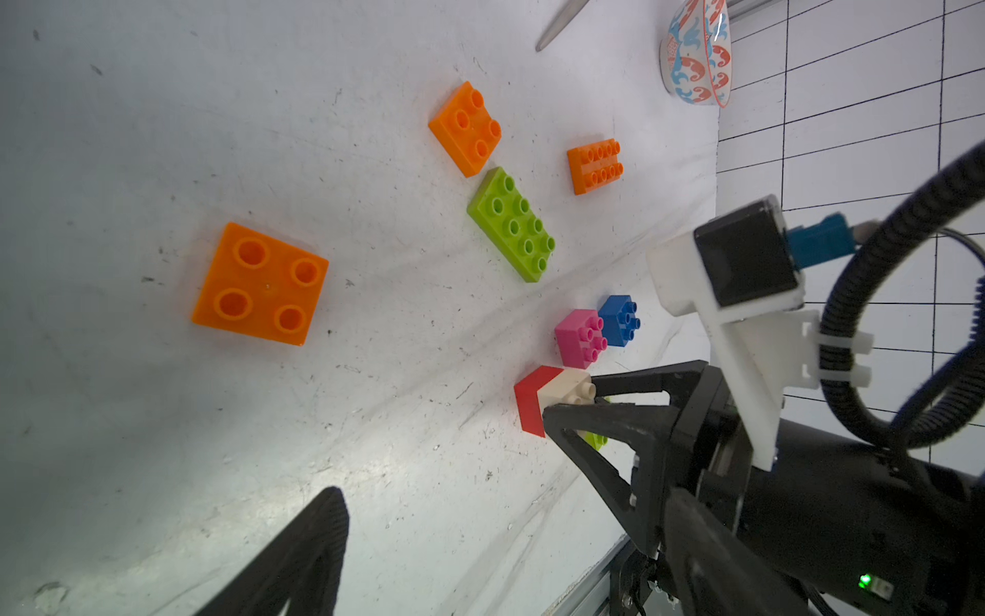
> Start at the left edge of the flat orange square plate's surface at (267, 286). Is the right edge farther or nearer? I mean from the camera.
Farther
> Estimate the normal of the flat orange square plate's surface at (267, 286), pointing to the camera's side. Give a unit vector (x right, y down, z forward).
(0.66, 0.01, -0.76)
